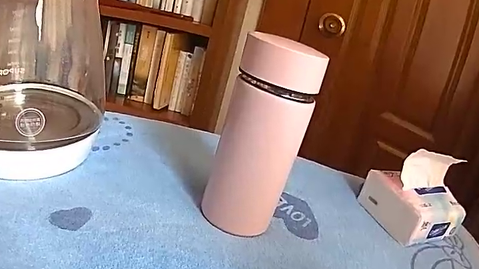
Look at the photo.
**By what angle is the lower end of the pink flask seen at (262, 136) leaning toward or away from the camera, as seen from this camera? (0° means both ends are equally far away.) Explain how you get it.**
Ends: lower (227, 232); upper (292, 40)
Axis, upper to lower (right, down, forward): x=-0.28, y=0.89, z=0.37
Result: Away from the camera by 22 deg

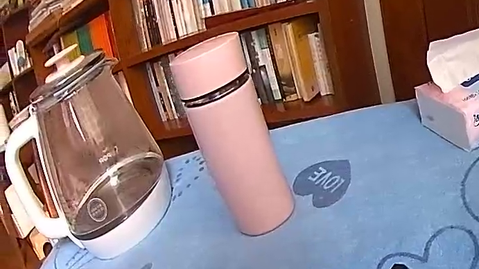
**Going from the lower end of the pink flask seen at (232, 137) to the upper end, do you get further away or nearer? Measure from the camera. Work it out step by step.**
Ends: upper (205, 40); lower (269, 232)
Axis, lower to upper (right, down, forward): x=-0.33, y=-0.88, z=-0.34
Result: Nearer

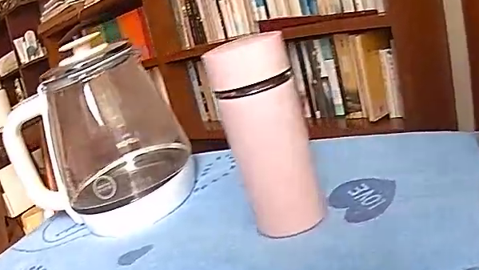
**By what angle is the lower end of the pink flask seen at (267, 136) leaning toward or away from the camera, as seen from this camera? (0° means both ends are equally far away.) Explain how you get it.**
Ends: lower (298, 233); upper (238, 39)
Axis, upper to lower (right, down, forward): x=0.31, y=0.91, z=0.27
Result: Away from the camera by 17 deg

